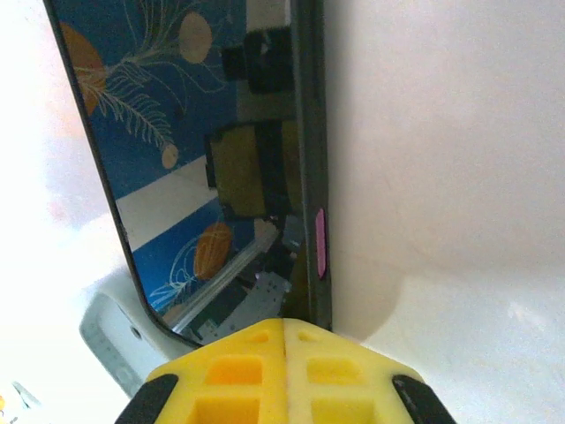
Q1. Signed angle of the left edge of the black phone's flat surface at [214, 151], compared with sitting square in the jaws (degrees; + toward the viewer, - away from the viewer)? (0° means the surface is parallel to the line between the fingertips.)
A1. -29

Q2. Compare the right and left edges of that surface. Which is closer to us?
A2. the right edge

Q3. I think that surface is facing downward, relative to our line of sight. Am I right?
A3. yes

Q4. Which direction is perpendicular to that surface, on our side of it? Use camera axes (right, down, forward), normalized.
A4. x=-0.48, y=0.35, z=-0.80

